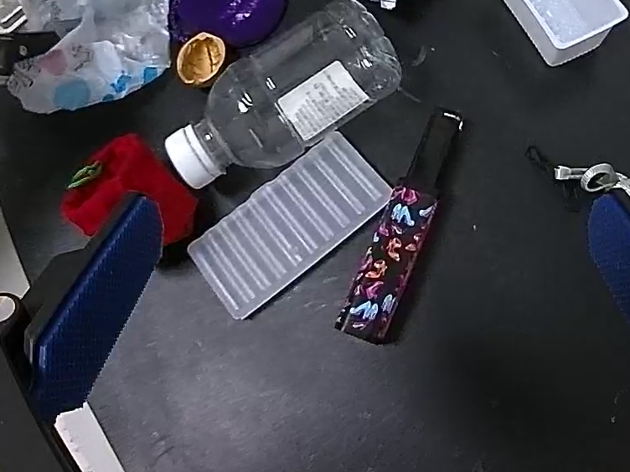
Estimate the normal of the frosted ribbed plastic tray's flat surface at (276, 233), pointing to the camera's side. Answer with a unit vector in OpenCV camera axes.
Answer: x=-0.19, y=-0.17, z=-0.97
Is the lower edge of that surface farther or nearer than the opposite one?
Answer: Nearer
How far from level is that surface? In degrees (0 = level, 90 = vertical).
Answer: 2°
